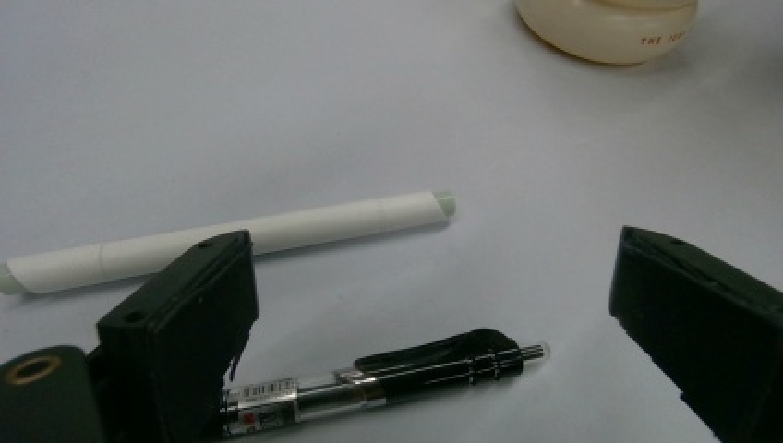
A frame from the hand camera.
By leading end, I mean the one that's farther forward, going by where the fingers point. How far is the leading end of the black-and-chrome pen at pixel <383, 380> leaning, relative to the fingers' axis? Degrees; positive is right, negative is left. 75
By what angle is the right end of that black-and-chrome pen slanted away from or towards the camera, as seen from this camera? 10° away from the camera
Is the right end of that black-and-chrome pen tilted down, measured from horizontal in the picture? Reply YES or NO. NO
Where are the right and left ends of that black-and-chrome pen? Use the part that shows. <545, 340> and <209, 421>
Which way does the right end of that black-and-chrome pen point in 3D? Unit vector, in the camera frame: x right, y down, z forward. [0.96, -0.14, 0.23]
